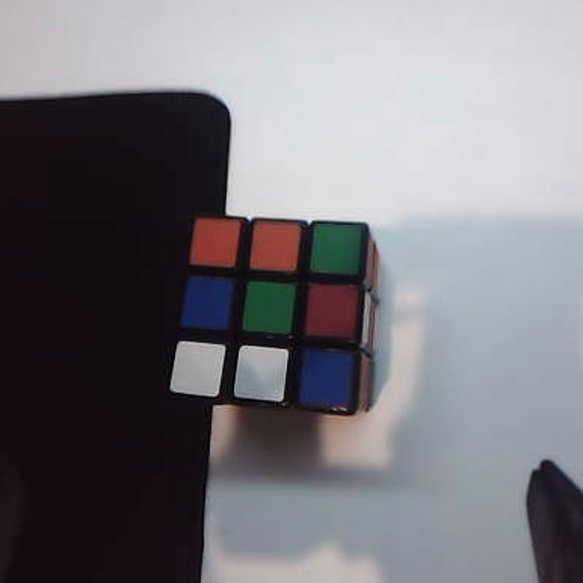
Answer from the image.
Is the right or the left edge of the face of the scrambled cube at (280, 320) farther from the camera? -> Left.
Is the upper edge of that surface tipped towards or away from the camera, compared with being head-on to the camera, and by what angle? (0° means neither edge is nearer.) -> Away by 7 degrees.
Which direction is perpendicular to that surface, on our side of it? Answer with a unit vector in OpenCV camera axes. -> [-0.19, -0.16, -0.97]
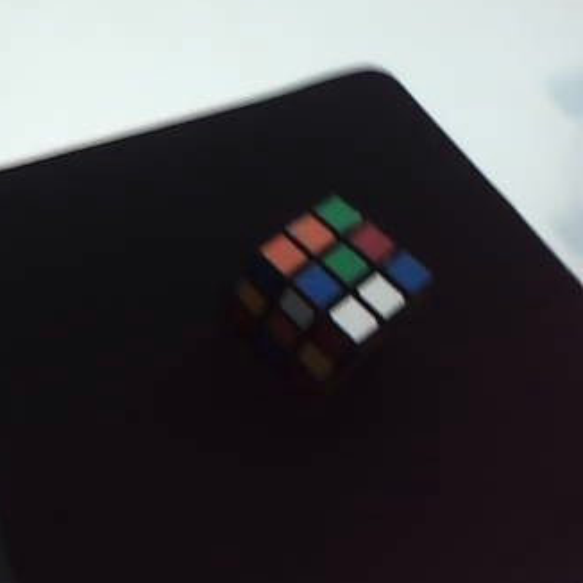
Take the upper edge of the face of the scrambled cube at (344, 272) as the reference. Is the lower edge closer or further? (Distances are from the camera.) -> Closer.
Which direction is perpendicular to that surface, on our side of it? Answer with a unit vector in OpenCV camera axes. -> [0.30, -0.49, -0.82]
